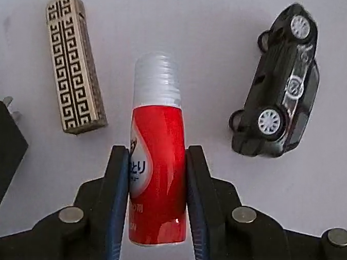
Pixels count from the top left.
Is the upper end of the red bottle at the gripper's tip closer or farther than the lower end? farther
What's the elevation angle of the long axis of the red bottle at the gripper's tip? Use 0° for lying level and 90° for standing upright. 8 deg
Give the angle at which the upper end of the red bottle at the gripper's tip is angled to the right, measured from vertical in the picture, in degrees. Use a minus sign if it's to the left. -2
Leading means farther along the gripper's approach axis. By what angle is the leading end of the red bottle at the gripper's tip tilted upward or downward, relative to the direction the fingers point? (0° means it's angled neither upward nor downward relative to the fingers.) 51 deg upward
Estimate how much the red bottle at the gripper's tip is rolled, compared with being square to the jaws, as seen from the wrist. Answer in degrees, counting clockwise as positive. -2
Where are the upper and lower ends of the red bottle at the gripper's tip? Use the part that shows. (154, 53) and (160, 245)
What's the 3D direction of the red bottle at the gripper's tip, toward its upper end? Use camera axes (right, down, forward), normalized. [-0.05, -0.97, 0.23]
